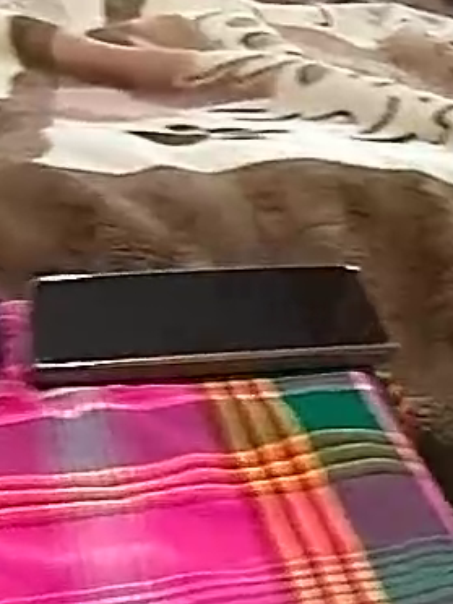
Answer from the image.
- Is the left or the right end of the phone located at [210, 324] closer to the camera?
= Left
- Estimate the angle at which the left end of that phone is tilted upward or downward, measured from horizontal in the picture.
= Down by 4°
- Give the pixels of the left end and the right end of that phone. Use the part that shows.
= [31, 340] and [390, 314]
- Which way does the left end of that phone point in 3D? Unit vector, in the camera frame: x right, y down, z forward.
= x=-0.98, y=0.05, z=-0.20
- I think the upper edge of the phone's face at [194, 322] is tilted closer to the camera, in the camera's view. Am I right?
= No
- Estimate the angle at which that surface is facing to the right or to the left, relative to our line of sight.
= Right by 4°
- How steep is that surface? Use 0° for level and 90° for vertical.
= 5°
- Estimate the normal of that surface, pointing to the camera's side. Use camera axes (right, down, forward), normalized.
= x=0.06, y=-0.85, z=-0.52
